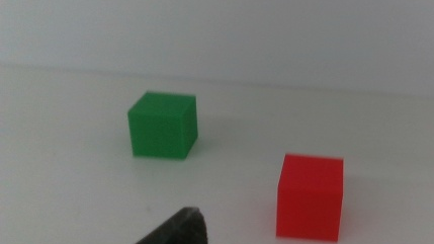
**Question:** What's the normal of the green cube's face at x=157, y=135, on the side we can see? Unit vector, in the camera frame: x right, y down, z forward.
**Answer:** (-0.19, 0.50, -0.84)

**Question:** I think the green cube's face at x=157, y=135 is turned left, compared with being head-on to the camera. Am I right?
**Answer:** yes

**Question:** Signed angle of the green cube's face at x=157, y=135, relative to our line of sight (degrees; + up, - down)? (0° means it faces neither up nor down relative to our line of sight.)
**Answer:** -33

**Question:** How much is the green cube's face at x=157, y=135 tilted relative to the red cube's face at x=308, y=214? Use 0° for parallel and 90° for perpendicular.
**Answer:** 4 deg

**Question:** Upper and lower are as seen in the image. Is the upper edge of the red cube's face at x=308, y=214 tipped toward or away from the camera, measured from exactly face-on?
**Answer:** toward the camera

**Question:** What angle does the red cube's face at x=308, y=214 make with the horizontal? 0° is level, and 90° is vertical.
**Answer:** 85 deg

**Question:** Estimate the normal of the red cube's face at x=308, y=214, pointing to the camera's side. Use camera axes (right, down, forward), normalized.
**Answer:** (-0.23, 0.54, -0.81)

